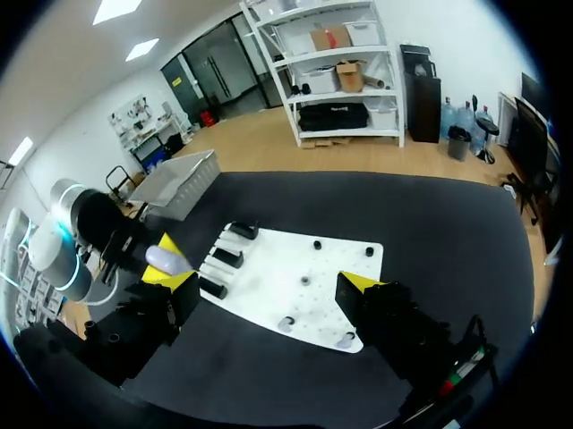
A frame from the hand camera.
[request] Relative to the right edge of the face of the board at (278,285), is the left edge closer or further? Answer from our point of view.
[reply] Further
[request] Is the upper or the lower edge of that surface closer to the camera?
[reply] The lower edge
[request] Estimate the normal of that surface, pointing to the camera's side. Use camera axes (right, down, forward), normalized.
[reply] [-0.28, -0.65, -0.71]
